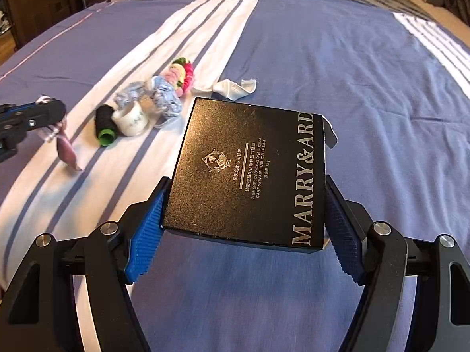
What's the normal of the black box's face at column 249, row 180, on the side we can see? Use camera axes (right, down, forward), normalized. x=0.01, y=-0.37, z=-0.93
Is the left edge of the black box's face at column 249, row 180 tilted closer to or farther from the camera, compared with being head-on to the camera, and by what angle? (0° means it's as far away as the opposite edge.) 4 deg closer to the camera
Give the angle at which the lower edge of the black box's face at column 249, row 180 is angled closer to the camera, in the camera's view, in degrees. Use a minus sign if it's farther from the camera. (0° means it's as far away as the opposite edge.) 20
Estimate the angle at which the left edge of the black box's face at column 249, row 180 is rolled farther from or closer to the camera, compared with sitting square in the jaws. 2 deg closer to the camera
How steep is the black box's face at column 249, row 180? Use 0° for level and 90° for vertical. 15 deg
